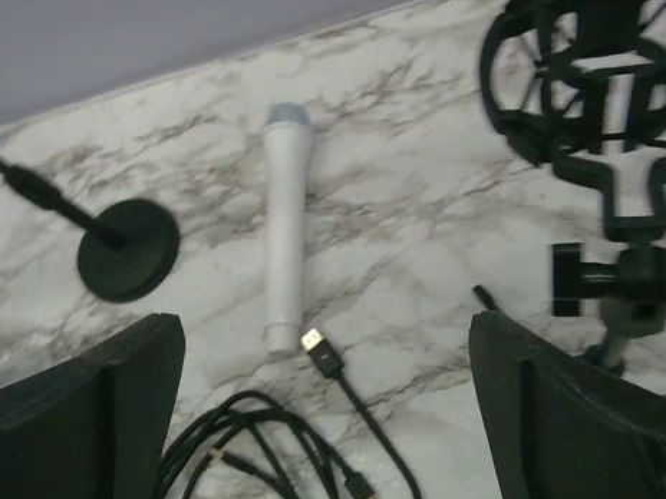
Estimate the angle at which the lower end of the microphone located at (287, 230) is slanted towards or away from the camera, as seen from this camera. towards the camera by 23 degrees
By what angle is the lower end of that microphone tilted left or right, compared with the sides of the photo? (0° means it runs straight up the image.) left by 1 degree
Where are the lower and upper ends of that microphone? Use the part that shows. (284, 354) and (290, 103)
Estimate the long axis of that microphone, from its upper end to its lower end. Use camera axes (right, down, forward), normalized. (0.00, 0.94, -0.33)
